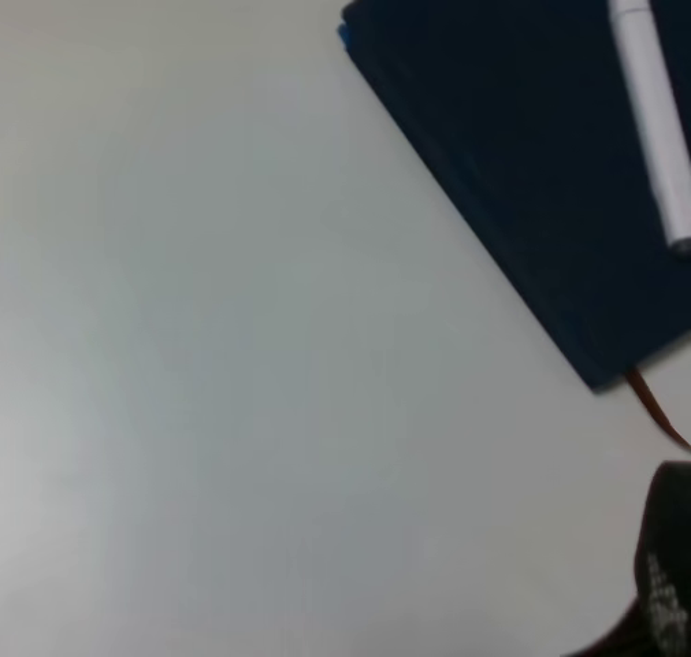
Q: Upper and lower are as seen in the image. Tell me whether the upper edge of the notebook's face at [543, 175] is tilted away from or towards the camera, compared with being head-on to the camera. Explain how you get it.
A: Normal (right, down, forward): [0.05, -0.27, -0.96]
Result: away from the camera
